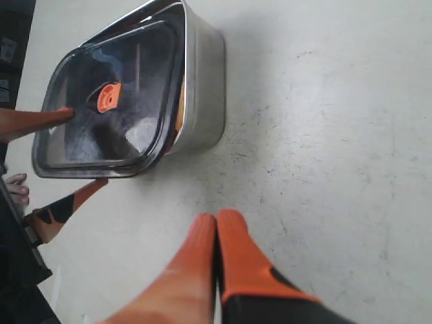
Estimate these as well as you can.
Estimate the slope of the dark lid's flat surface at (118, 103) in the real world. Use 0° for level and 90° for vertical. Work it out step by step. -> Normal (right, down, forward): x=-0.60, y=-0.21, z=-0.77
Up: x=-0.68, y=-0.07, z=-0.73
Result: 10 degrees
